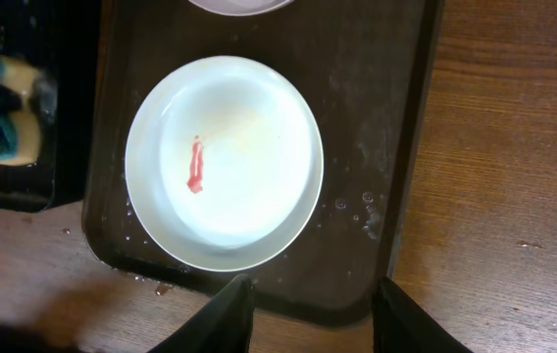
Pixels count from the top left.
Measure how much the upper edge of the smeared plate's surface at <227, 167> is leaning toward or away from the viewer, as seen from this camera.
Away from the viewer by 2°
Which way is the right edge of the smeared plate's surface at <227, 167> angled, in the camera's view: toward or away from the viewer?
Toward the viewer
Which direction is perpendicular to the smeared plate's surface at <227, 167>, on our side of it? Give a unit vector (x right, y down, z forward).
(-0.30, 0.00, -0.95)
